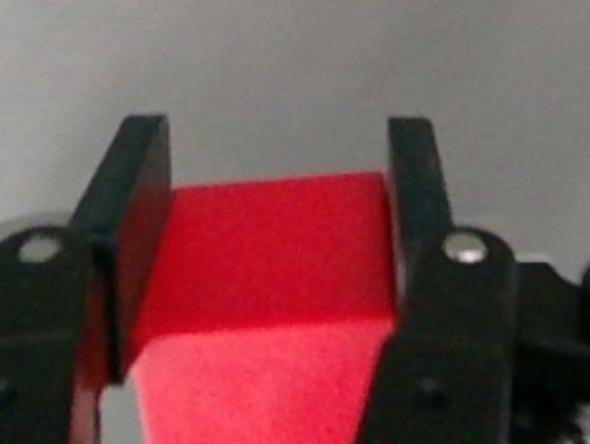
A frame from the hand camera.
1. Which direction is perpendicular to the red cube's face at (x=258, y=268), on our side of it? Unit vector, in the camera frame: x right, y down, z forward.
x=-0.07, y=-0.73, z=-0.68
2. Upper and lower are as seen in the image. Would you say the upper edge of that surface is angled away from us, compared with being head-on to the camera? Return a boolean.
True
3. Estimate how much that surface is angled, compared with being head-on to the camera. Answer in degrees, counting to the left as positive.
7
